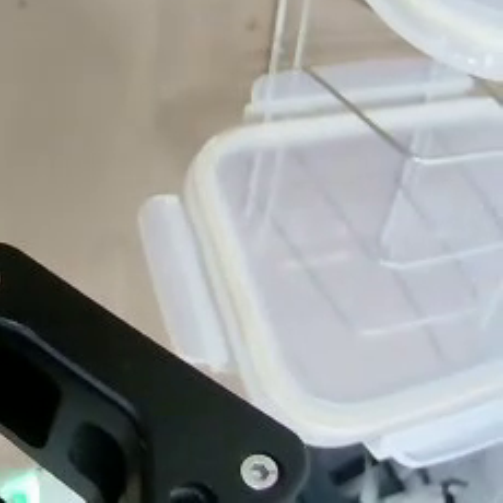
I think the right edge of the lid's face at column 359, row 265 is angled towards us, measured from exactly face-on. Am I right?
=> no
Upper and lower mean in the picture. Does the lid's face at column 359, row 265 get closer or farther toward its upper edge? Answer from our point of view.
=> farther
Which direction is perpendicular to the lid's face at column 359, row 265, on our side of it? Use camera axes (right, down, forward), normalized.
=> x=0.33, y=-0.64, z=-0.69
